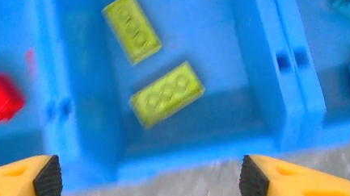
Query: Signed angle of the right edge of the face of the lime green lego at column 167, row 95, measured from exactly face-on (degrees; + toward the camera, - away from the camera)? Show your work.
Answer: Normal (right, down, forward): x=-0.13, y=-0.07, z=-0.99
Result: 9
